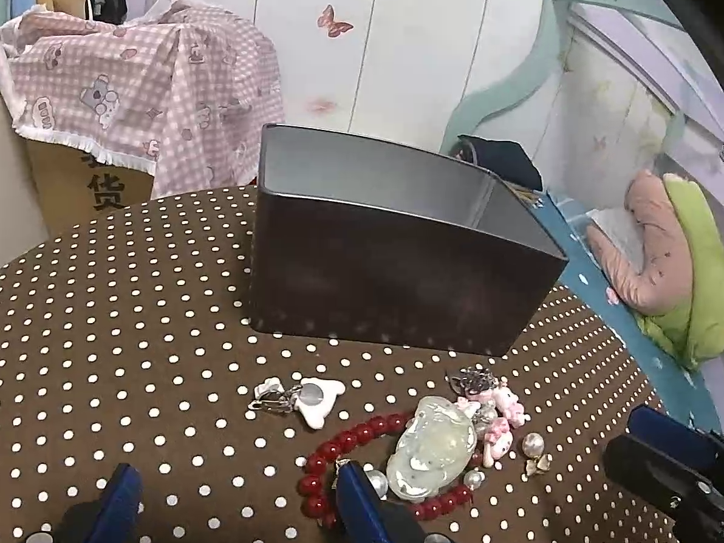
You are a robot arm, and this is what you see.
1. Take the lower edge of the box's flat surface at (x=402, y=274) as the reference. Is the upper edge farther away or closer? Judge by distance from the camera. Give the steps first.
Normal (right, down, forward): x=0.15, y=0.62, z=-0.77
Result: Closer.
